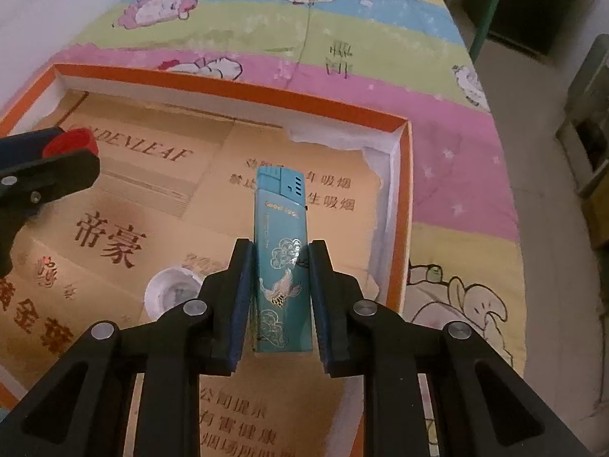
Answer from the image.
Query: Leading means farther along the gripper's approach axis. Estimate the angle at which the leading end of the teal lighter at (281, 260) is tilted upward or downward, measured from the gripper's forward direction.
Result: 43 degrees upward
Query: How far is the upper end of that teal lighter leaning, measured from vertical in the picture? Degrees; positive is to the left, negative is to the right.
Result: 1
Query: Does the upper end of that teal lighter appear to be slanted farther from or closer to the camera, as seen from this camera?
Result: Farther from the camera
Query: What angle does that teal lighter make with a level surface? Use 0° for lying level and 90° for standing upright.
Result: 5 degrees
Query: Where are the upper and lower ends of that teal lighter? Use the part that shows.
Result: (279, 165) and (284, 353)
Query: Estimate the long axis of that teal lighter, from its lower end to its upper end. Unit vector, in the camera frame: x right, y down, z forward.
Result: (-0.06, -0.93, 0.36)
